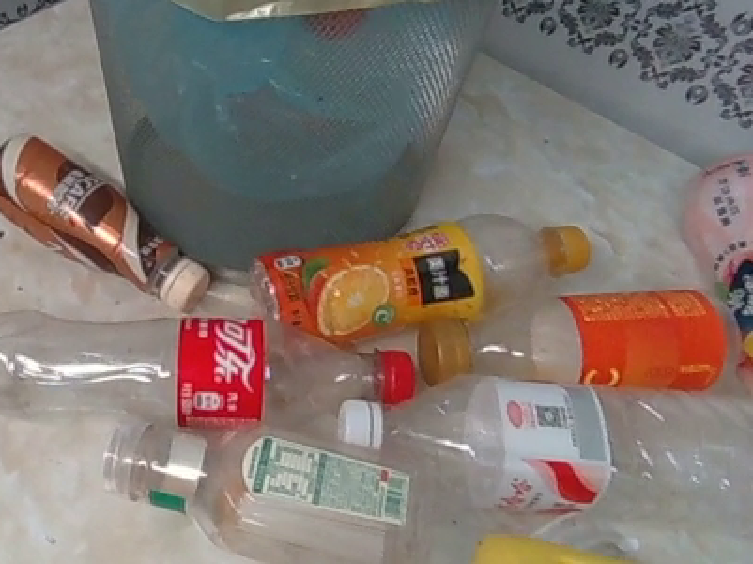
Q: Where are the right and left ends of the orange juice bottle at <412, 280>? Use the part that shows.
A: <589, 246> and <256, 309>
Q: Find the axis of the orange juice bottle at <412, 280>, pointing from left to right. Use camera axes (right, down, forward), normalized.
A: [0.90, -0.17, 0.40]
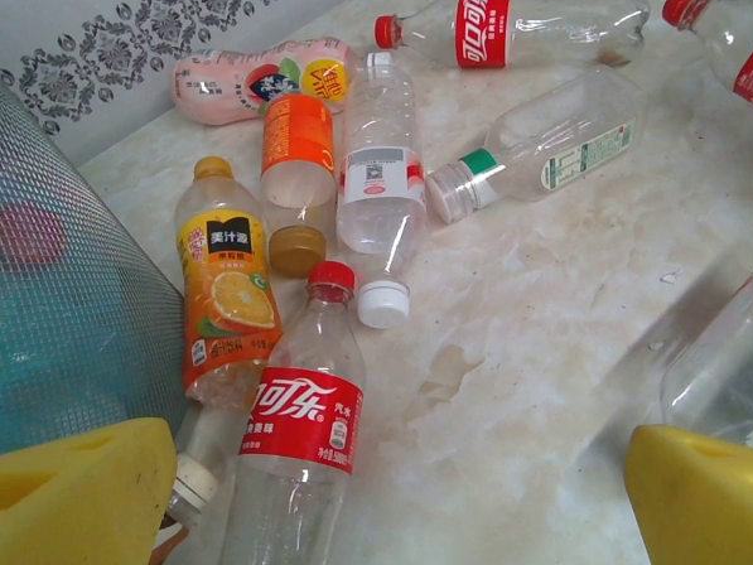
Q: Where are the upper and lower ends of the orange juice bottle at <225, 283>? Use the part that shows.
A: <214, 157> and <236, 410>
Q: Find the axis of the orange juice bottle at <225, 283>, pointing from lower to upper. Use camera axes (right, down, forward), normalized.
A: [-0.25, -0.79, 0.57]
